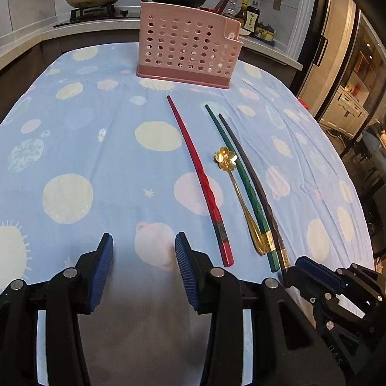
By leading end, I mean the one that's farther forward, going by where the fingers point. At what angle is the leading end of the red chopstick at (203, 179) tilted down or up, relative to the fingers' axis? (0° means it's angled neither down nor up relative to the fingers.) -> 42° up
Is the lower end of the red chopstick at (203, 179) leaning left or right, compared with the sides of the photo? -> right
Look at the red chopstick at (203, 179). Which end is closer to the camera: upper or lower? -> lower
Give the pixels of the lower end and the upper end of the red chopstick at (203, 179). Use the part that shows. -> (229, 266) and (167, 95)
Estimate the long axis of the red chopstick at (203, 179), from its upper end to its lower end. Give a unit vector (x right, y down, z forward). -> [0.26, 0.85, -0.45]
